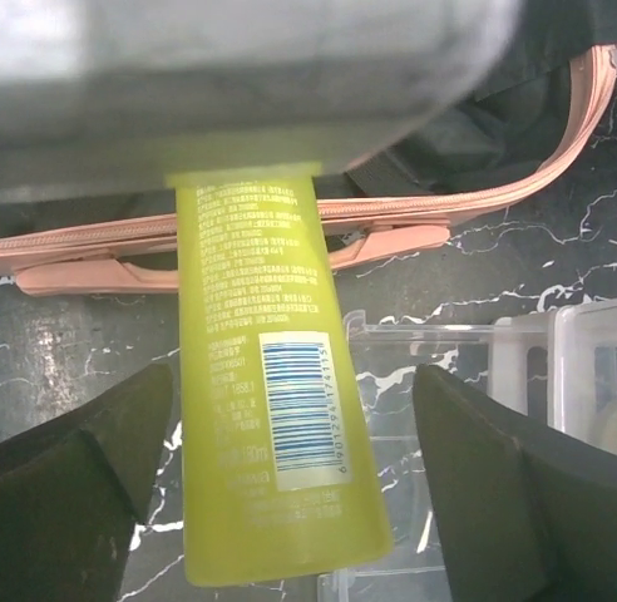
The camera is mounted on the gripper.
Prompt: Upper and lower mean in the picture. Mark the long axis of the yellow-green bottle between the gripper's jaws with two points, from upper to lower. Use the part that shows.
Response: (238, 180) and (288, 578)

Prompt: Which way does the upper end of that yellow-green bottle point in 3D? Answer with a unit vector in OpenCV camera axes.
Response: x=-0.16, y=-0.86, z=0.49

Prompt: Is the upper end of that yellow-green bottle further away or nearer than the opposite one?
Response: Further away

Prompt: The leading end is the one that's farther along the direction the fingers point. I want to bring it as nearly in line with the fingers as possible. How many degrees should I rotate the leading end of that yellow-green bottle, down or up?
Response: Turn it 11° down

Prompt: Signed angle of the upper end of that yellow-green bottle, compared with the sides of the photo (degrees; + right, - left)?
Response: -7

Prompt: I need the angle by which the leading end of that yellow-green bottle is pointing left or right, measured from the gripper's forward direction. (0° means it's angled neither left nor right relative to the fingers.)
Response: 8° left

